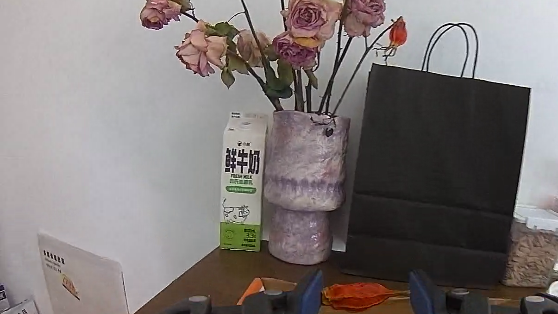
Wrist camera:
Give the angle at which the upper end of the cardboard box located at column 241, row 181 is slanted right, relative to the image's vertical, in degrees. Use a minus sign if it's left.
2
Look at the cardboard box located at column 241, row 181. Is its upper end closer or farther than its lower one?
closer
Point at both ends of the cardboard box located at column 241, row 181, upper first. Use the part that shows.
column 246, row 112 and column 240, row 250
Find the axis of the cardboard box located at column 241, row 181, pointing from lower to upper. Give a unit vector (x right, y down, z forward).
x=0.07, y=-0.99, z=-0.08
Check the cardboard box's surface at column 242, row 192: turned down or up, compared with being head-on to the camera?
down
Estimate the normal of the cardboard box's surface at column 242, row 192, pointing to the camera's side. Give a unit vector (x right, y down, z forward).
x=-0.06, y=0.08, z=-0.99
